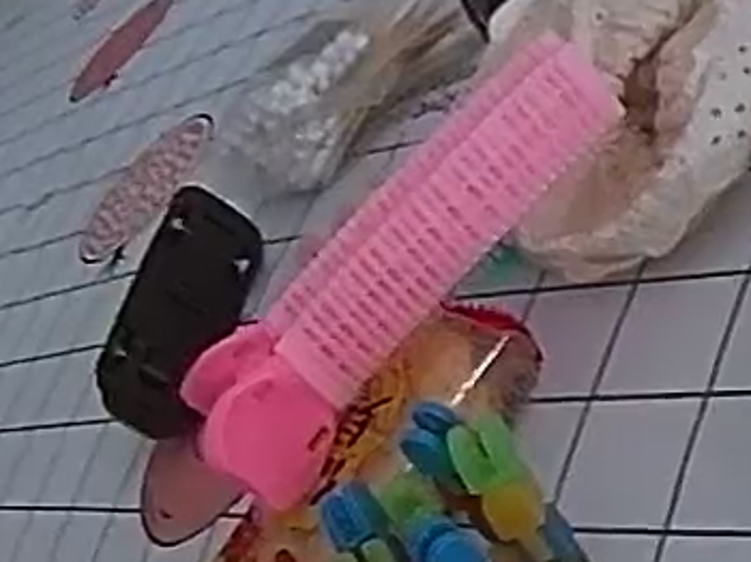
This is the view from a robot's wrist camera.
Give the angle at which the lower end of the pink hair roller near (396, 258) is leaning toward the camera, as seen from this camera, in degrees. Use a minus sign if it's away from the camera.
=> -2
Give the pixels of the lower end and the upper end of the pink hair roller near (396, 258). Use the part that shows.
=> (217, 470) and (594, 62)
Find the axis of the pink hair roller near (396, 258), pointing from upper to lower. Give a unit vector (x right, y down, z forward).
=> x=-0.71, y=0.71, z=0.06
